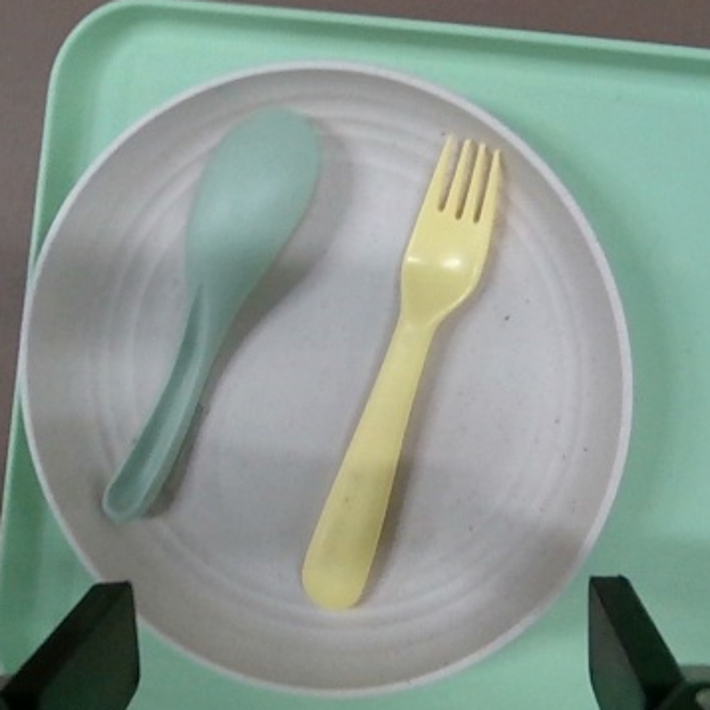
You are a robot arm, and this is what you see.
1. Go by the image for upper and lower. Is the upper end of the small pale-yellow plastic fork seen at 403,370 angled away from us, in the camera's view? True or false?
False.
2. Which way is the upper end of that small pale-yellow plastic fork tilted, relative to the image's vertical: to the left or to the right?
Right.
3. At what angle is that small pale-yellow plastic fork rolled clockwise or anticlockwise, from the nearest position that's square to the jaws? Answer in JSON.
{"direction": "clockwise", "degrees": 20}
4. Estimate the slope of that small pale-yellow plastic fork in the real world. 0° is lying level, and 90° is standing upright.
1°.
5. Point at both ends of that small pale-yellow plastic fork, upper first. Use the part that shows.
484,144 and 319,606
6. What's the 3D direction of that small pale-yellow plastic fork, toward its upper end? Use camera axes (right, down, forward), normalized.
(0.32, -0.93, -0.20)
